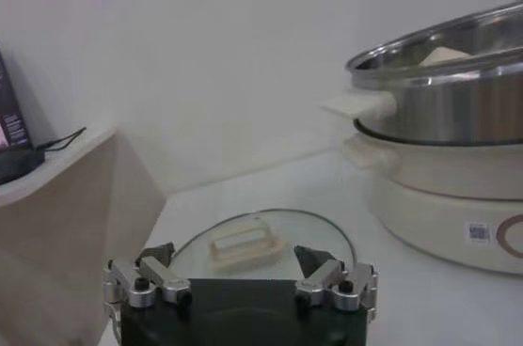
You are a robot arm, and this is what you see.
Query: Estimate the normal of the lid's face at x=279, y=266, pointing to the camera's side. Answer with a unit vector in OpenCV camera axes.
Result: [-0.24, -0.88, -0.41]
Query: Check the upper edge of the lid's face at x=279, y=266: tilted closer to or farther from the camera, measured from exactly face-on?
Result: farther
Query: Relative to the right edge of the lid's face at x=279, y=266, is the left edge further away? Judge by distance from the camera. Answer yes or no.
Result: yes
